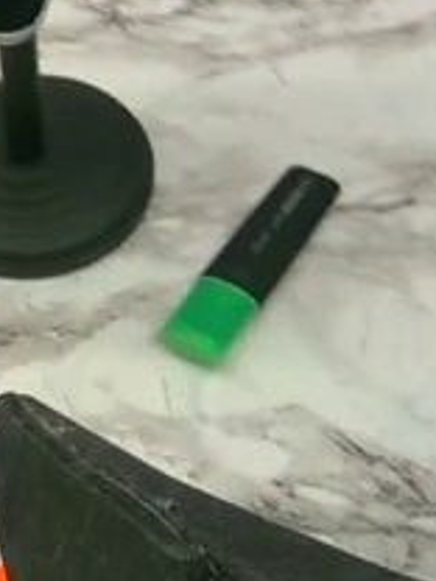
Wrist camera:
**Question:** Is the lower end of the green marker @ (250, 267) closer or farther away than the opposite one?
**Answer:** Closer.

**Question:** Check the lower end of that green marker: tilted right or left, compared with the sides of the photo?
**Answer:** Left.

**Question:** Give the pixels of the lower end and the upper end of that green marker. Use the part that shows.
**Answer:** (184, 359) and (318, 171)

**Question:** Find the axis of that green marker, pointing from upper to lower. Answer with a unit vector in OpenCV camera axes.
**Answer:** x=-0.47, y=0.72, z=-0.51

